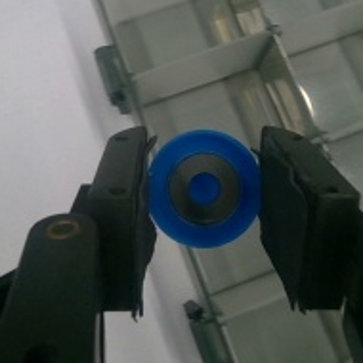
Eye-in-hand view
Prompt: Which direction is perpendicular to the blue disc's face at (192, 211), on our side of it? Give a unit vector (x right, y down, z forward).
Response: x=0.03, y=0.15, z=-0.99

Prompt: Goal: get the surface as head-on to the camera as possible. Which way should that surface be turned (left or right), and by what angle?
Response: Turn it 3° left.

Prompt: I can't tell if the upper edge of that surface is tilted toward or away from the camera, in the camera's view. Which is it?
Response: Toward.

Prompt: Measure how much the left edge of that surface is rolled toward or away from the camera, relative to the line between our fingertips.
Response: 1° away.

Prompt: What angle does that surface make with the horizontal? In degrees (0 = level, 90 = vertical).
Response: 14°.

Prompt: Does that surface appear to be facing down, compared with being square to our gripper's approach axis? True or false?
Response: False.

